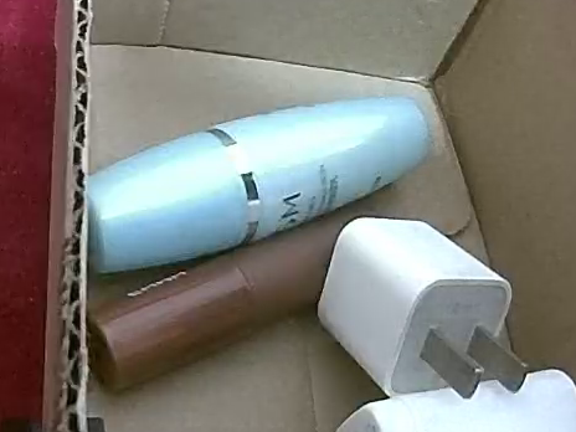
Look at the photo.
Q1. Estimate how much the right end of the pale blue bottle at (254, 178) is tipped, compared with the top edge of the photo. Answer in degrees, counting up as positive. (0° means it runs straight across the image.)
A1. 20

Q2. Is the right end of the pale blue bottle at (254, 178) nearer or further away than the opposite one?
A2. Further away.

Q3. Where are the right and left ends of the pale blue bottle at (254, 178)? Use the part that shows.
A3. (425, 114) and (81, 242)

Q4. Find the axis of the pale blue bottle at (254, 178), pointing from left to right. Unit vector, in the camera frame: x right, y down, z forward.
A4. x=0.80, y=-0.32, z=0.51

